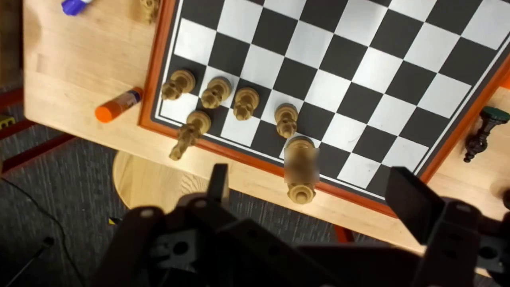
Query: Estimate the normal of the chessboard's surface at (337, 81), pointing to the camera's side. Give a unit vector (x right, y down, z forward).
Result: x=-0.11, y=0.39, z=-0.91
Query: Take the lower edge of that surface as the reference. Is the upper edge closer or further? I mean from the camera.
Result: closer
